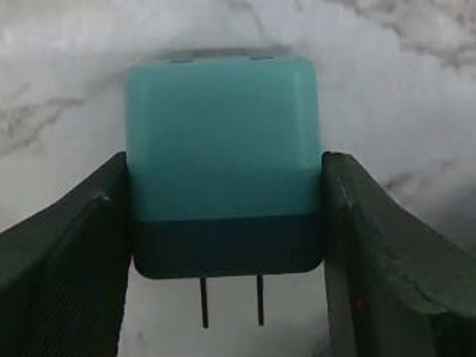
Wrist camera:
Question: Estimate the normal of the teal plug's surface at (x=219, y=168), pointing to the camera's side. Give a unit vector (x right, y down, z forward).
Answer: [-0.01, 0.16, -0.99]

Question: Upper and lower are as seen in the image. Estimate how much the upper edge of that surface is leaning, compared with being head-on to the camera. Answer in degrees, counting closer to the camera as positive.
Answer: 8

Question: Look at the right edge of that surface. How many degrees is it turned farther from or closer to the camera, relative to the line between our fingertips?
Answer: 1° farther from the camera

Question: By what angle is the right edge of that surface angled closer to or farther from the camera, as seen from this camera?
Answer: 2° closer to the camera

